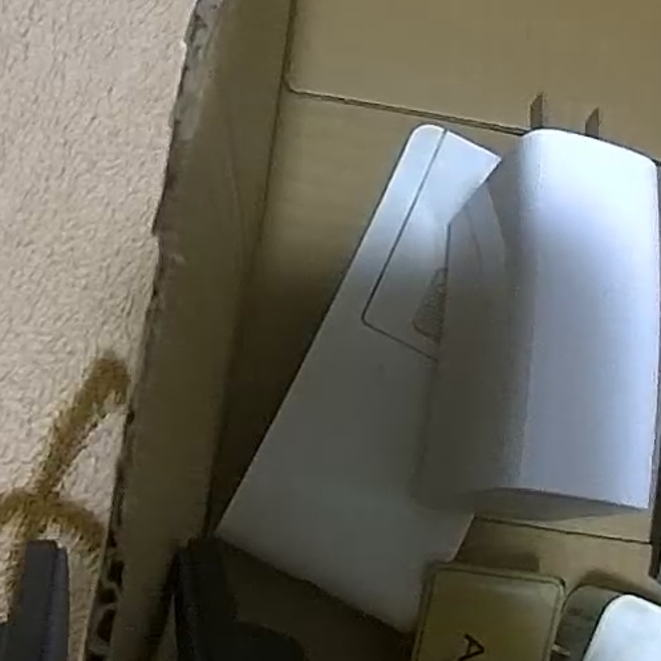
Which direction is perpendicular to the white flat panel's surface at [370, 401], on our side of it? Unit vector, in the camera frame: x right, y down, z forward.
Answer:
(0.11, -0.26, -0.96)
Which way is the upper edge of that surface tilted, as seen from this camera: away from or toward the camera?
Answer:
Away.
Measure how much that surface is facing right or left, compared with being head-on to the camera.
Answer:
Right by 9°.
